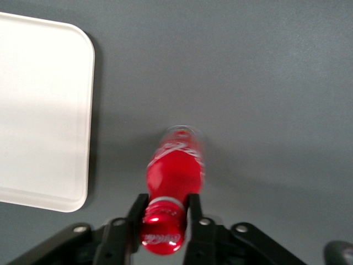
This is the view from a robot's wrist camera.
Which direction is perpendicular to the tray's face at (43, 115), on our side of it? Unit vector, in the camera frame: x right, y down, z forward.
(-0.06, 0.24, -0.97)
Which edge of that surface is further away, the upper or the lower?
The lower edge.
